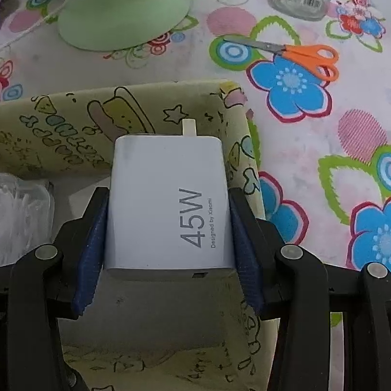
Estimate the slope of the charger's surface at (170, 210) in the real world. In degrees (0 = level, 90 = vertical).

6 degrees

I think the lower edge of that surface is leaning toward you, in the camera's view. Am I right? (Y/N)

Y

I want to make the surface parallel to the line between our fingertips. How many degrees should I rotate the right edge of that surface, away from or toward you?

Turn it 1 degree away from me

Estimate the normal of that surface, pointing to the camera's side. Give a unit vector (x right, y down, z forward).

x=0.07, y=-0.36, z=-0.93

